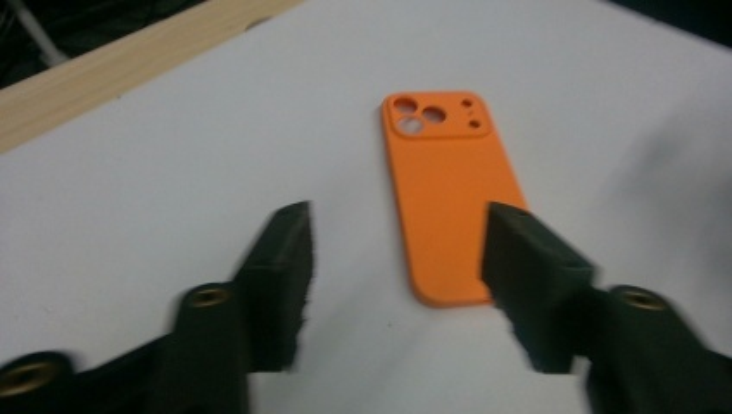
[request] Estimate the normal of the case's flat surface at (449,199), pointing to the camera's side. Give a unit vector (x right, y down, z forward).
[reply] x=0.06, y=-0.53, z=-0.85
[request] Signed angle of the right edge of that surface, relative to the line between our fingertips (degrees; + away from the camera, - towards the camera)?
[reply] 3
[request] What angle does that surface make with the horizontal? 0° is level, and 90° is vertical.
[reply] 0°
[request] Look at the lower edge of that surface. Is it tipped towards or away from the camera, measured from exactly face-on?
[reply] towards
